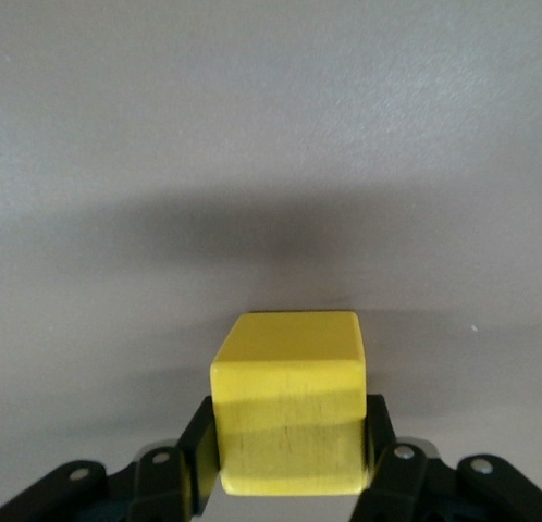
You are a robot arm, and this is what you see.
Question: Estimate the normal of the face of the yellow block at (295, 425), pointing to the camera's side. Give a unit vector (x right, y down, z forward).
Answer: (-0.14, 0.17, -0.98)

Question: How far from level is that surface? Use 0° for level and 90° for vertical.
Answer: 3°

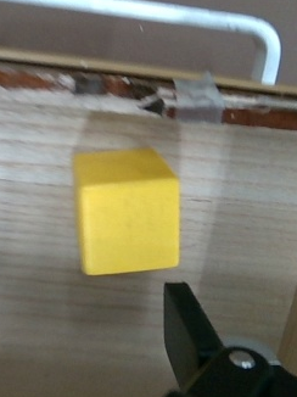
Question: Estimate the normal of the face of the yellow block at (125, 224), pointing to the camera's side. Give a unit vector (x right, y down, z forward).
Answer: (0.21, 0.41, -0.89)

